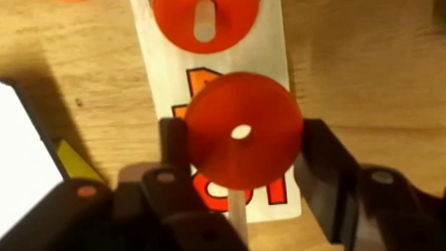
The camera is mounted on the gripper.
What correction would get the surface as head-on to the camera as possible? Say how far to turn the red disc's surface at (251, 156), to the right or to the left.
Turn it left by 11°.
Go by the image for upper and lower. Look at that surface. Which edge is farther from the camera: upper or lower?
Lower.
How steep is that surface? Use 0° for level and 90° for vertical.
16°.
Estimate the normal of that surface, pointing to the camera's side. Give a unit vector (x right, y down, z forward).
x=0.14, y=0.30, z=-0.94
